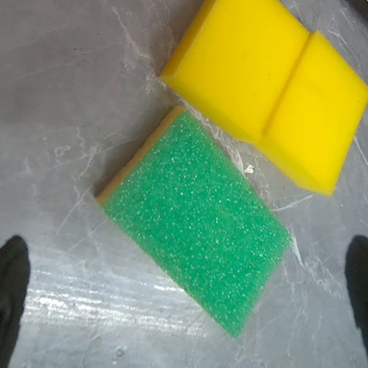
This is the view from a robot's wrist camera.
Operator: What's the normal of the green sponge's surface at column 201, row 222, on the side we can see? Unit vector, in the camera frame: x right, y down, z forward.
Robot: [0.45, 0.21, -0.87]
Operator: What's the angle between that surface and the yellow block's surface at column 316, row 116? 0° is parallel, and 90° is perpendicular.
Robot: 3°
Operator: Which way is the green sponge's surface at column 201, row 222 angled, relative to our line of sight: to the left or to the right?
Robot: right
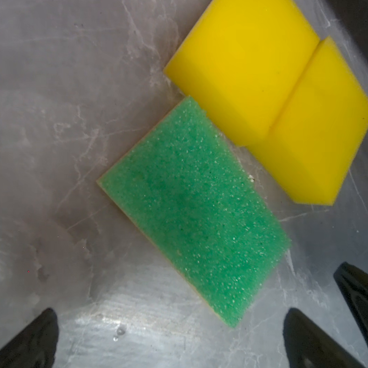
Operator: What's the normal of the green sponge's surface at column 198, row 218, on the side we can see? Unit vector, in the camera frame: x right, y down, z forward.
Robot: [0.43, -0.01, -0.90]
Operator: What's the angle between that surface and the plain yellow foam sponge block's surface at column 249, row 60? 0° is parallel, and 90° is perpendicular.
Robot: 1°
